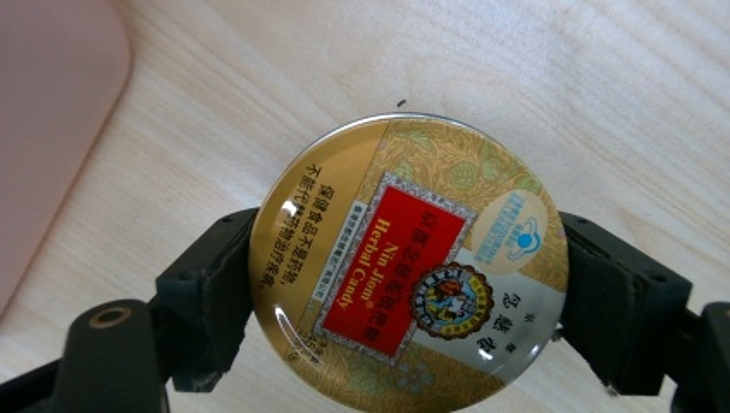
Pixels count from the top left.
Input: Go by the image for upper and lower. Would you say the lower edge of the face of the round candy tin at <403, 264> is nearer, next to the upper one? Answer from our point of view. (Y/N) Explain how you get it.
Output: Normal (right, down, forward): [-0.05, 0.18, -0.98]
Result: N
